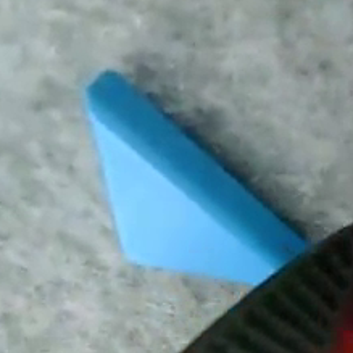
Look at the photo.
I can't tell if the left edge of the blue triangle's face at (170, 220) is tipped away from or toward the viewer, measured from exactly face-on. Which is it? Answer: away
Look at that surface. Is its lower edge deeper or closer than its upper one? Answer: deeper
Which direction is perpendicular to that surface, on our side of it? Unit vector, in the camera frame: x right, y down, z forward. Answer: x=-0.46, y=0.62, z=-0.64
